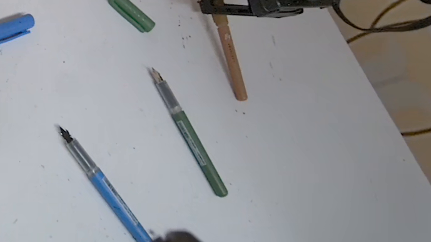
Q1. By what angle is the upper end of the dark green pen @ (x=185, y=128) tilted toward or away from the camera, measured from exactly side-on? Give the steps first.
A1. Ends: upper (x=151, y=68); lower (x=223, y=196)
Axis, lower to upper (right, down, forward): x=-0.46, y=-0.89, z=-0.07
Result: Toward the camera by 4 degrees.

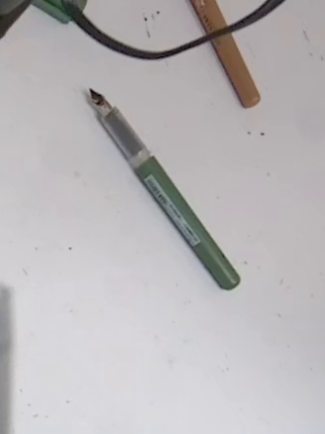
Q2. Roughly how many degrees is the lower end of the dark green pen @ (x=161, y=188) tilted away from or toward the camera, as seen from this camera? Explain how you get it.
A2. Ends: lower (x=233, y=288); upper (x=89, y=89)
Axis, upper to lower (right, down, forward): x=0.60, y=0.80, z=0.04
Result: Away from the camera by 1 degree.

